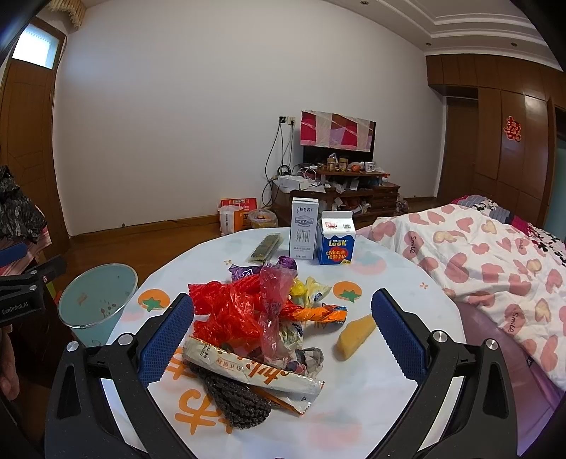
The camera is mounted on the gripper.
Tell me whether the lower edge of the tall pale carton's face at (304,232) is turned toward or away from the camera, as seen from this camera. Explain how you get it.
Normal (right, down, forward): x=-0.11, y=0.37, z=-0.92
Result: away

